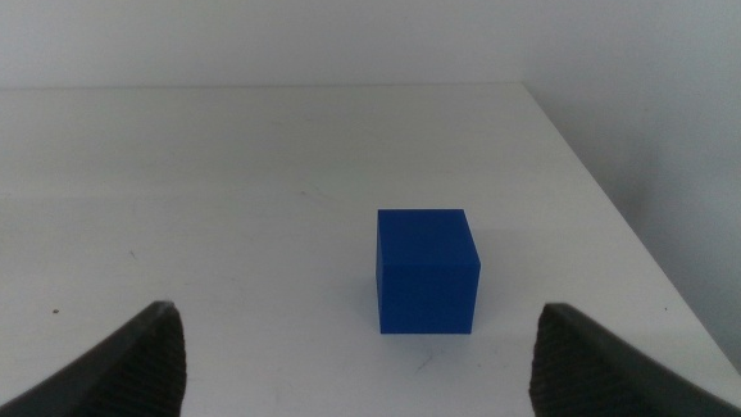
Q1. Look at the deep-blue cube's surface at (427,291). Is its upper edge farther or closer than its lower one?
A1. closer

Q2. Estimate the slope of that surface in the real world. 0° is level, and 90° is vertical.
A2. 88 degrees

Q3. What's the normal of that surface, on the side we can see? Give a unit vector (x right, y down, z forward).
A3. x=0.04, y=0.58, z=-0.81

